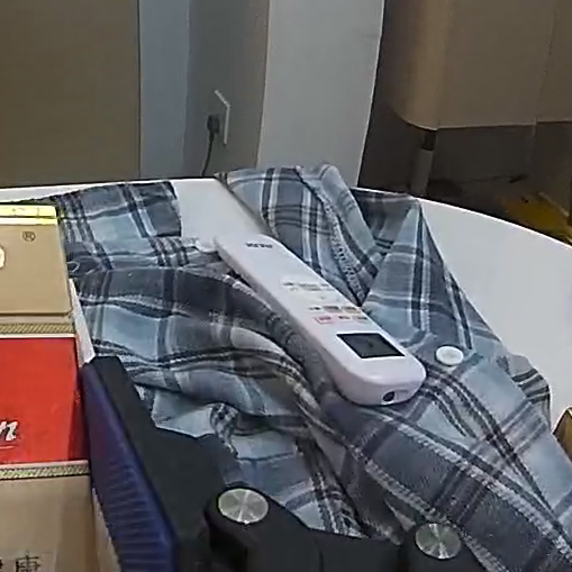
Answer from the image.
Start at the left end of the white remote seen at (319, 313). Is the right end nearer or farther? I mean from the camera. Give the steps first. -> Ends: right (408, 401); left (227, 227)
Axis, left to right (right, down, forward): (0.50, 0.45, -0.74)
Result: Nearer
